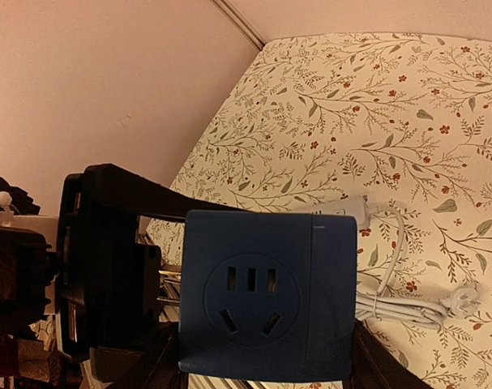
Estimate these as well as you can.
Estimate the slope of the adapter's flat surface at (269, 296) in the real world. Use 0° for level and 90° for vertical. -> 36 deg
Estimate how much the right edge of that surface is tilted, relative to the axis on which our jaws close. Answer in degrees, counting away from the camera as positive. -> -3
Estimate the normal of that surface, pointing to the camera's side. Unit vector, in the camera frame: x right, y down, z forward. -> x=-0.11, y=-0.26, z=-0.96
